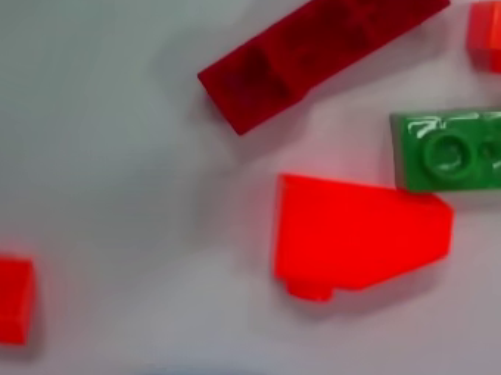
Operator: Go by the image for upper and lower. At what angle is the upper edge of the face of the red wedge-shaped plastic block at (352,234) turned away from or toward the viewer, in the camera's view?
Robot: Toward by 12°.
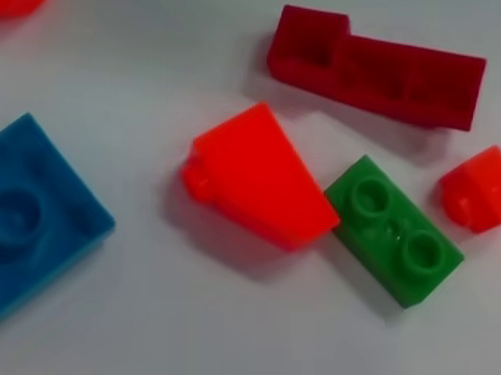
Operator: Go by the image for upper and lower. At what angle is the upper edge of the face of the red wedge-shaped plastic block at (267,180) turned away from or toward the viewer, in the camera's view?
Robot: Away by 12°.
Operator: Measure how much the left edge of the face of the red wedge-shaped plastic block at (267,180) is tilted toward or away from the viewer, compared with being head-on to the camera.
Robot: Toward by 9°.
